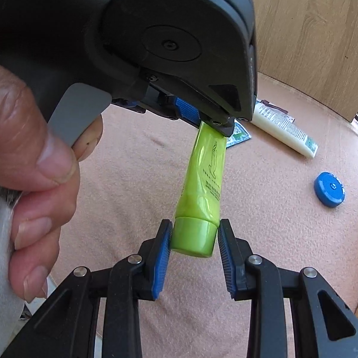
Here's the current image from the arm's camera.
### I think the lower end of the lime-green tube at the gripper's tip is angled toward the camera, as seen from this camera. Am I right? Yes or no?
Yes.

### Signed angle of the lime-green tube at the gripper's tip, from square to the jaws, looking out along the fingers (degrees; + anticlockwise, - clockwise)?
-14

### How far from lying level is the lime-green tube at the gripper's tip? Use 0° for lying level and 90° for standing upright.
6 degrees.

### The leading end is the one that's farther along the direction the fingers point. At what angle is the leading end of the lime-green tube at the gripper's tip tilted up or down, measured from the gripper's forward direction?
45 degrees up.

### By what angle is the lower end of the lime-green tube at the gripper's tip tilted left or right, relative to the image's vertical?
10 degrees left.

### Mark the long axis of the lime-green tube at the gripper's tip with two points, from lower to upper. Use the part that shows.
(189, 255) and (213, 123)

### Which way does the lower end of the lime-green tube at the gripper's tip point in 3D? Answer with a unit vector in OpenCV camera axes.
[-0.22, 0.86, -0.47]

